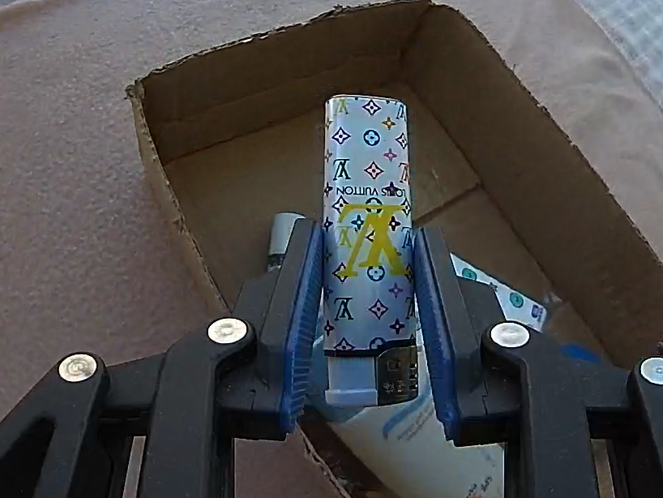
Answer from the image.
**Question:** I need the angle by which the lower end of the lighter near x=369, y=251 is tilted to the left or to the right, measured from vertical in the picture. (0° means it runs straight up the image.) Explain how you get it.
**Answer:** Ends: lower x=372, y=407; upper x=366, y=94
Result: To the right by 1°.

